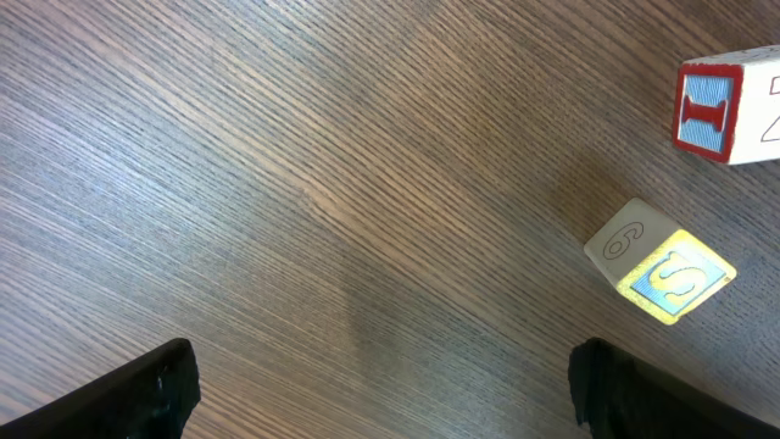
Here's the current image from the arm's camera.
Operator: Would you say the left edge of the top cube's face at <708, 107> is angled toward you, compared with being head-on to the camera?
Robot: nope
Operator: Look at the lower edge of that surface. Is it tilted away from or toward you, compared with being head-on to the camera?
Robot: away
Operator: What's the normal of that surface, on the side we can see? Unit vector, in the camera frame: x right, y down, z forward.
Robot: [-0.98, 0.15, 0.12]
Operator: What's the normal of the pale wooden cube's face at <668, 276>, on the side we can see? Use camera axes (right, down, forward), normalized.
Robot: [-0.13, 0.41, -0.90]
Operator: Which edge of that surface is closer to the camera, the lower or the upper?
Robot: upper
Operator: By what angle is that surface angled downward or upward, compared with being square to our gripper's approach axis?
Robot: 2 deg up
